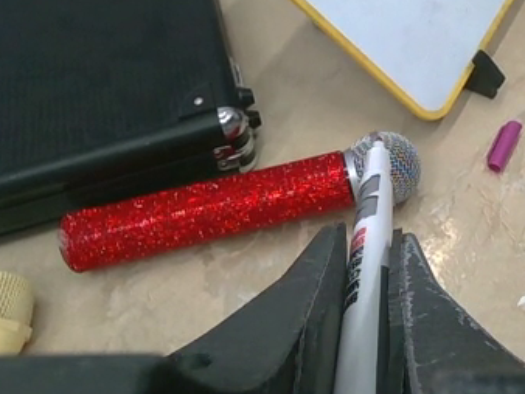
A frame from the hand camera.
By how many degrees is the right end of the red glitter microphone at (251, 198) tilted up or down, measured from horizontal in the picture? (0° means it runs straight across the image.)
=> 17° up
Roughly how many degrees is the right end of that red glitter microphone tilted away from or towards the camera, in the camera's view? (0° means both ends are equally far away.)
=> 10° towards
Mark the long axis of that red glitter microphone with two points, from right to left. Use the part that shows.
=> (416, 148) and (61, 254)
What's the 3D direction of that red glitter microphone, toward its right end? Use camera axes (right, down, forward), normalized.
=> x=0.95, y=-0.28, z=-0.14
